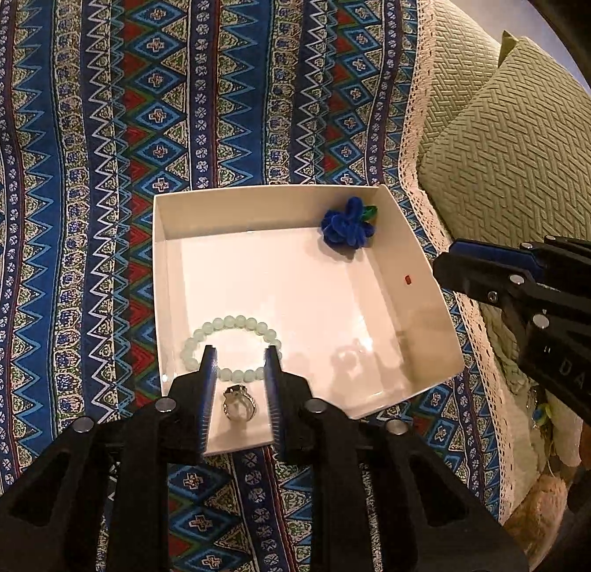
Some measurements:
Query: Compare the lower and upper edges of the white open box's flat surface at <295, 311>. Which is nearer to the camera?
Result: lower
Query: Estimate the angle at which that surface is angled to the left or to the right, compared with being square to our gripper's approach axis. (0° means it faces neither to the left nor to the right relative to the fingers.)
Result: right by 5 deg
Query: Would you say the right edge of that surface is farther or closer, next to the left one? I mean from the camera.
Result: farther
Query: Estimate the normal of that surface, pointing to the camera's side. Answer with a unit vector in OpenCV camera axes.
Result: x=0.26, y=-0.45, z=-0.85
